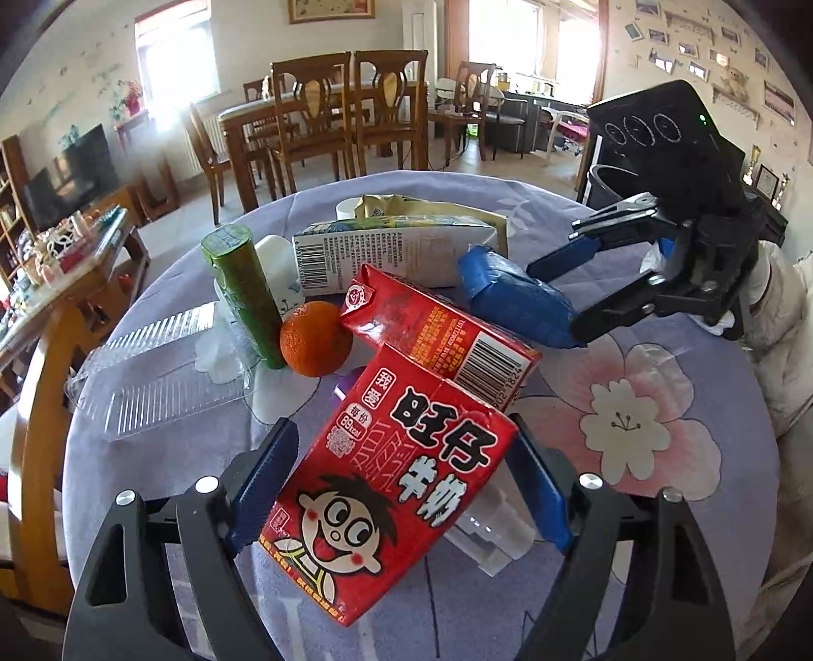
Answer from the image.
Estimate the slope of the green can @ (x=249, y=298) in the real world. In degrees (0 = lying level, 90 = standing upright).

86 degrees

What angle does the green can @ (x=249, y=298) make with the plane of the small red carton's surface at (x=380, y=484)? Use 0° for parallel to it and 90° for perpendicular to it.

65 degrees

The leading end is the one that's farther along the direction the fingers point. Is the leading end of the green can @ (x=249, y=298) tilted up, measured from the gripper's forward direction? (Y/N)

N

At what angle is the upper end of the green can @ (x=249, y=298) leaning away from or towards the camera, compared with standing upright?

away from the camera by 4 degrees

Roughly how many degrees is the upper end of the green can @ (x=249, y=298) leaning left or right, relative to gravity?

right by 1 degree

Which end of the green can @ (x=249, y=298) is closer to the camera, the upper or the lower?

the upper end

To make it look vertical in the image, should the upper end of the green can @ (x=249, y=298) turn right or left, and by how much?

turn it right by 23 degrees

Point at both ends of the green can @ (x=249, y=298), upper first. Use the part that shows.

(x=221, y=226) and (x=281, y=368)

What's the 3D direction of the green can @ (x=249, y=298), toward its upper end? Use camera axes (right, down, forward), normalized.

x=-0.03, y=-0.71, z=-0.70

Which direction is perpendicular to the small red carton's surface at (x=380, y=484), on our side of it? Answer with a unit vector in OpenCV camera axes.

x=-0.26, y=-0.39, z=-0.88

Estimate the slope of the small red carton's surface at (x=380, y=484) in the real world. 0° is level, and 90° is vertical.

23 degrees

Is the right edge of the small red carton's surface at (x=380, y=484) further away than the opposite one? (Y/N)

N

